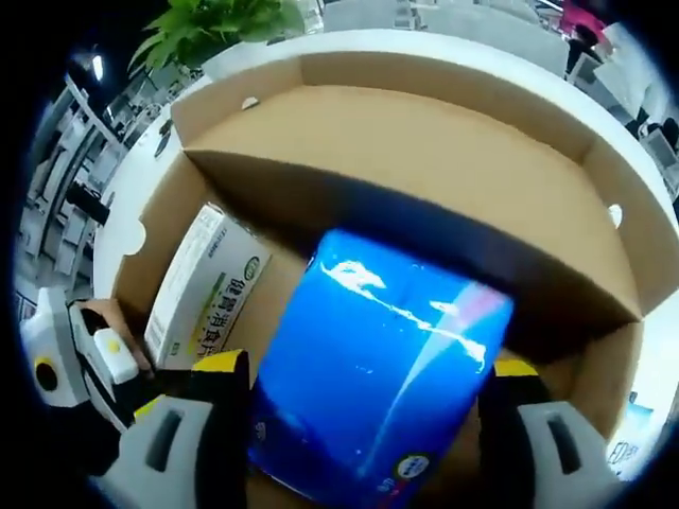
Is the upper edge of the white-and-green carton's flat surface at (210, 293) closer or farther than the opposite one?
Closer

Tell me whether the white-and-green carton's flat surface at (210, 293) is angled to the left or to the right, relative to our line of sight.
Right

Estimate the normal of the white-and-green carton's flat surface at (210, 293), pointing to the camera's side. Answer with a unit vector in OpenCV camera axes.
x=0.85, y=0.37, z=-0.37

